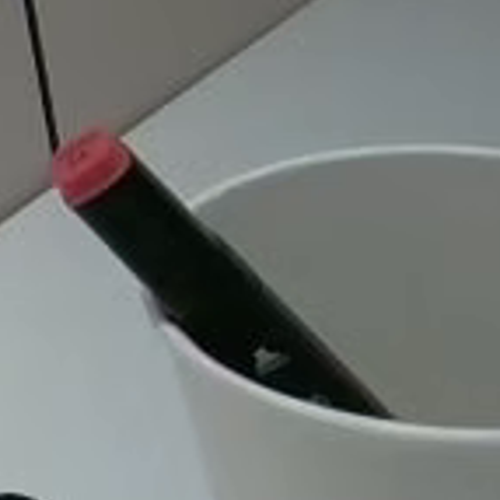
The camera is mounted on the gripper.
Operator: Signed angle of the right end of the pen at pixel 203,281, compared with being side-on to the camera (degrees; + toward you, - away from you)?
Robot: -42
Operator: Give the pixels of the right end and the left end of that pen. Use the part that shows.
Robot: 362,432 and 62,147
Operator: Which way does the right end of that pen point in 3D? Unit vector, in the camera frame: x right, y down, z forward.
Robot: (0.50, 0.55, 0.66)
